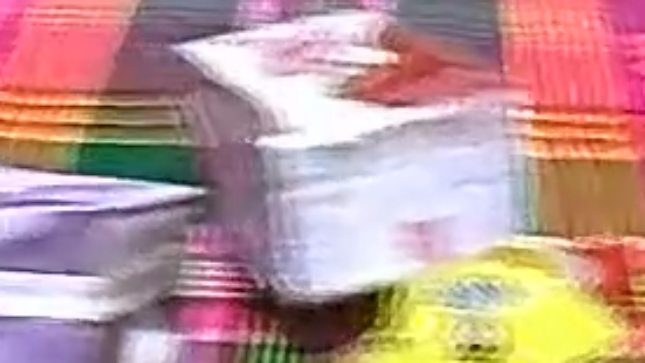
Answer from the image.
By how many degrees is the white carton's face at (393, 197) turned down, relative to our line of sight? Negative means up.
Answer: 13
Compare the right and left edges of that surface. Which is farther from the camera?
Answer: Right
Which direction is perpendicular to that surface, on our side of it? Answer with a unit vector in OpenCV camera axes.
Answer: x=0.37, y=0.20, z=-0.91
